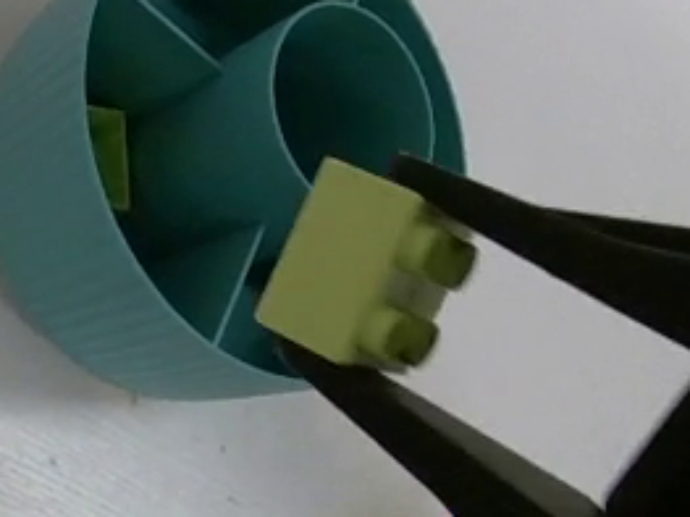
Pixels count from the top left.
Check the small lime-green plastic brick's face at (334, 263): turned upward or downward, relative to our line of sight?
up

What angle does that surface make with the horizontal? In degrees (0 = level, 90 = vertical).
68 degrees

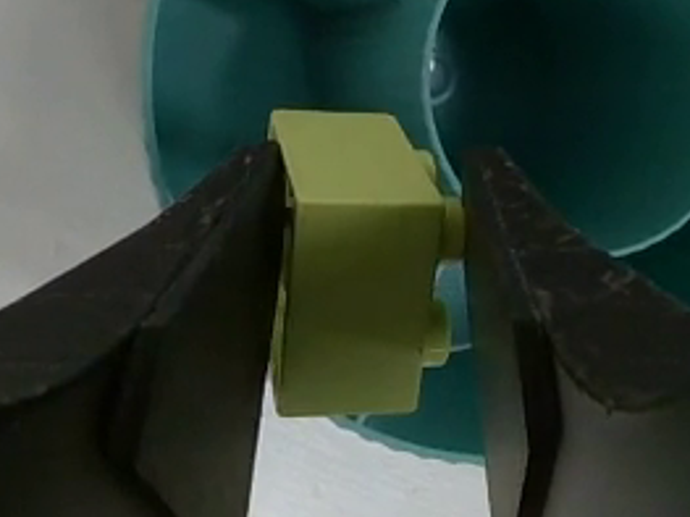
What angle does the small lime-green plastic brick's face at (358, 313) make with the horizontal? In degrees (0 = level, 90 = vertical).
19 degrees

